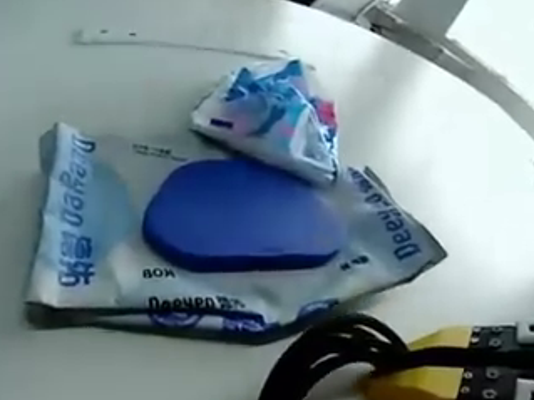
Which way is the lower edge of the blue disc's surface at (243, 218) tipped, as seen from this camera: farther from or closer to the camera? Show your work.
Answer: Normal (right, down, forward): x=0.36, y=-0.69, z=-0.63
Result: closer to the camera
